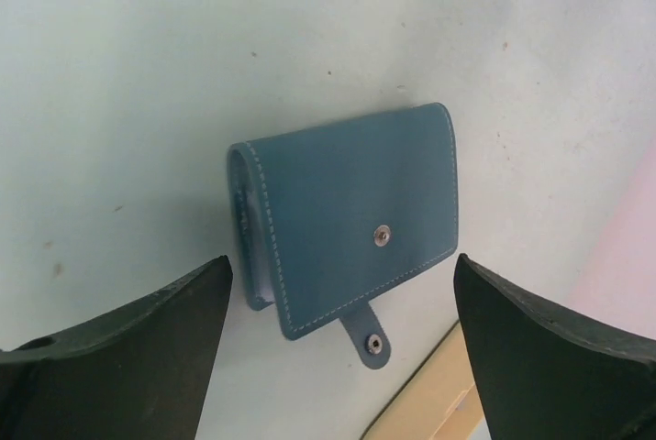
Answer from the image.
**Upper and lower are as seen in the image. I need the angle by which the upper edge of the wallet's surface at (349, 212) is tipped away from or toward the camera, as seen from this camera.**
toward by 3 deg

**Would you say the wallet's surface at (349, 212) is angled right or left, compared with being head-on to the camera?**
right

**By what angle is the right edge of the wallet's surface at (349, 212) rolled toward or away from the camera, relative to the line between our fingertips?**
away by 36 deg

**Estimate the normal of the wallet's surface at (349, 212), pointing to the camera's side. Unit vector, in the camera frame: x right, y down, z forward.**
x=0.55, y=0.05, z=-0.83

